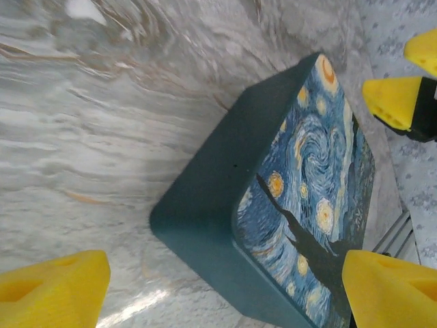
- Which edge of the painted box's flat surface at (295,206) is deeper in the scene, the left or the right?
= The right edge.
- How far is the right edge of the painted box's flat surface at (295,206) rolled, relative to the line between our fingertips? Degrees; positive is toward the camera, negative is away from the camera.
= -44
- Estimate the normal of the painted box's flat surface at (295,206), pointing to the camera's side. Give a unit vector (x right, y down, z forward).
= (0.68, -0.13, -0.72)
